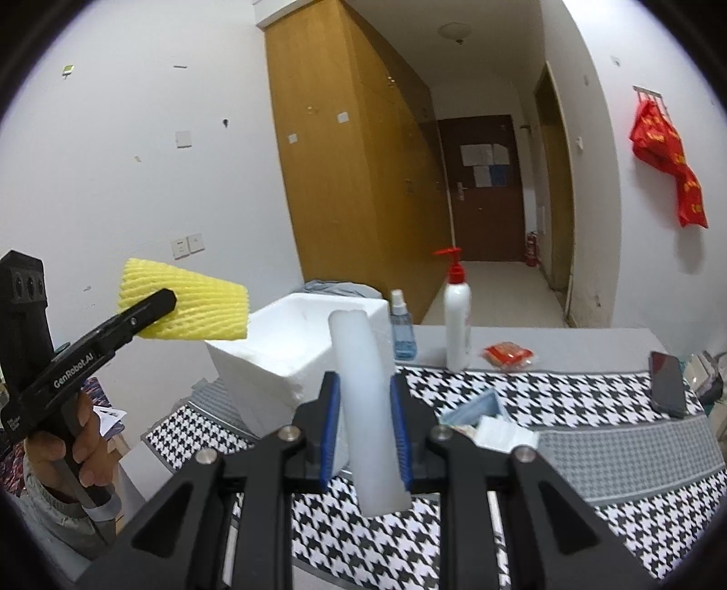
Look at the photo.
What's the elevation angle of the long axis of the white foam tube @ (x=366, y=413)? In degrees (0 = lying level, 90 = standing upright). 37°.
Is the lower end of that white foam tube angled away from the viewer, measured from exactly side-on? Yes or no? No.
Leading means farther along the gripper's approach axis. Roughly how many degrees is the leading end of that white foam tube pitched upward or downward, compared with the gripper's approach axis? Upward by 43°.
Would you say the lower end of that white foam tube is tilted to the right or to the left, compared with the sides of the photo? To the right.
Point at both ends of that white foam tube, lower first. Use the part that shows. (x=384, y=515) and (x=349, y=308)
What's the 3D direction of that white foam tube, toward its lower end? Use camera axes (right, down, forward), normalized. [0.15, 0.81, -0.56]
